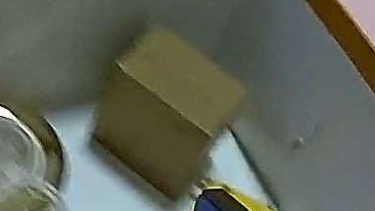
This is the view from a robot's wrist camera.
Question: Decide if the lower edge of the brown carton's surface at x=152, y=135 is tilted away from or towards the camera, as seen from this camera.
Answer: Away

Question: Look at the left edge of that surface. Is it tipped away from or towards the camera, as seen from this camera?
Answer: Away

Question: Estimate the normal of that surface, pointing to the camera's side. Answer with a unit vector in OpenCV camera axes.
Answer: [-0.48, 0.52, -0.71]

